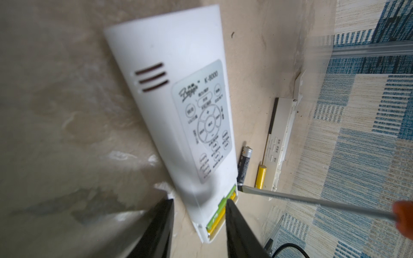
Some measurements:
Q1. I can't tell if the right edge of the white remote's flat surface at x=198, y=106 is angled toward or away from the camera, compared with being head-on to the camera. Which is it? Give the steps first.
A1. Normal (right, down, forward): x=0.73, y=0.26, z=-0.63
Result: away

